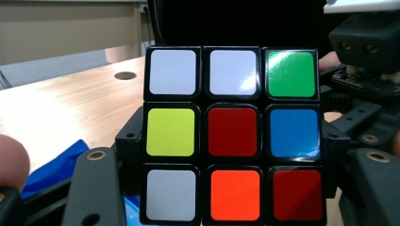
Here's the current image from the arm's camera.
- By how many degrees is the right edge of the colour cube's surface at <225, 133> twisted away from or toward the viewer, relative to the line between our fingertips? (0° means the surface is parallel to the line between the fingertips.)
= 4° toward
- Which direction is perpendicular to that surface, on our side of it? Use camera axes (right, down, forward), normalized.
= x=-0.07, y=-0.06, z=-1.00
